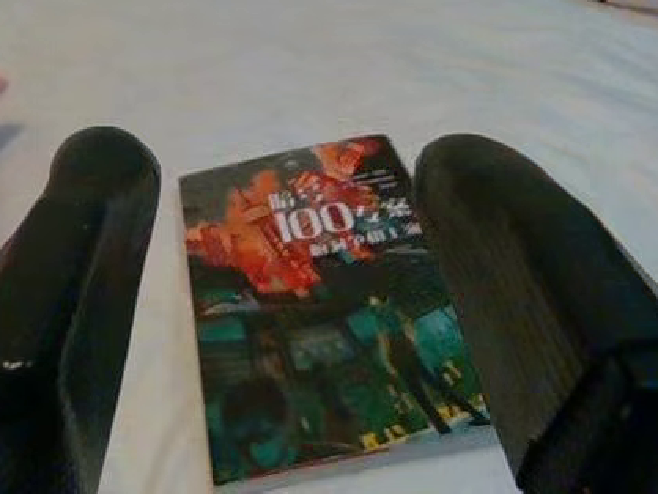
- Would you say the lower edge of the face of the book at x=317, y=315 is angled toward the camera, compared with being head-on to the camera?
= Yes.
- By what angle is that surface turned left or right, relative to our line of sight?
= 4 degrees left.
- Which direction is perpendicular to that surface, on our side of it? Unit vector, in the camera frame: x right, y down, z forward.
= [-0.05, -0.68, -0.73]
